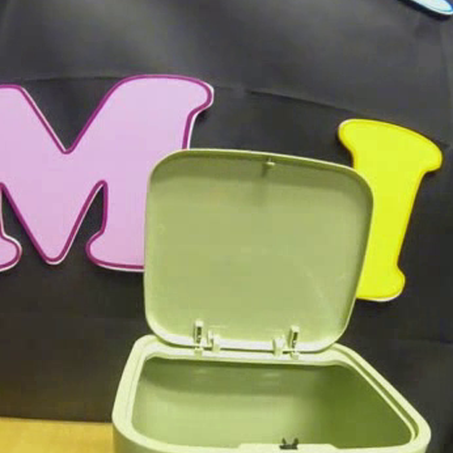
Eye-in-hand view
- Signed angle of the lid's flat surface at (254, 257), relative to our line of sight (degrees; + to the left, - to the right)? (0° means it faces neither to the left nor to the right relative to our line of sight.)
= -9
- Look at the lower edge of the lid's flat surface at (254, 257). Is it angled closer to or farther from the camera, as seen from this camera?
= Farther.
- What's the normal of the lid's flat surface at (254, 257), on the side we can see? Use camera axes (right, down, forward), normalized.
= (0.10, 0.16, -0.98)
